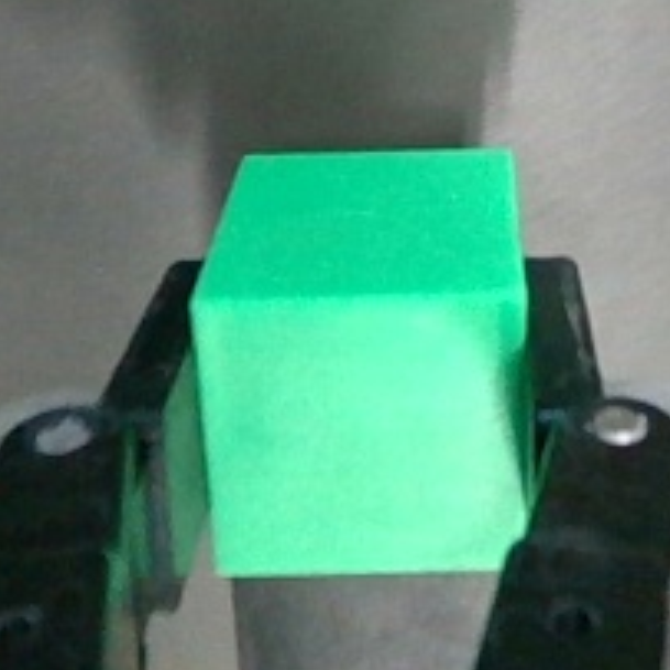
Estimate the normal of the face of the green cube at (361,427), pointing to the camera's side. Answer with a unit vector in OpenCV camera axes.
(-0.07, 0.47, -0.88)
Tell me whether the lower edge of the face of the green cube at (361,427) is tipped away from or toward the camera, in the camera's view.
away
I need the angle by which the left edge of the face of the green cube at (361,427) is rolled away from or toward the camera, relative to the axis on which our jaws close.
toward by 1 degree
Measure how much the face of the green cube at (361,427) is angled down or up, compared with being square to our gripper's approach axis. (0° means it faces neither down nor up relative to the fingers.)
down by 4 degrees
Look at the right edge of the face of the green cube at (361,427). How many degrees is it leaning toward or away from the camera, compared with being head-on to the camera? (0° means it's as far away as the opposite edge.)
toward by 4 degrees
